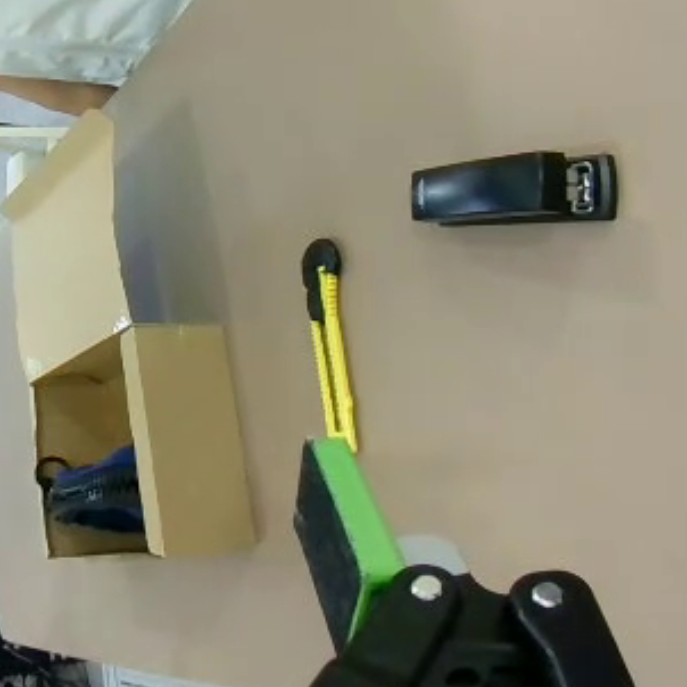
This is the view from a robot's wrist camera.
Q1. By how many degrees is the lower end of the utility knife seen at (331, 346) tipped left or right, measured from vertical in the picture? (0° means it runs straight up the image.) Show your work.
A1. Ends: lower (343, 452); upper (316, 239)
Result: 7° right

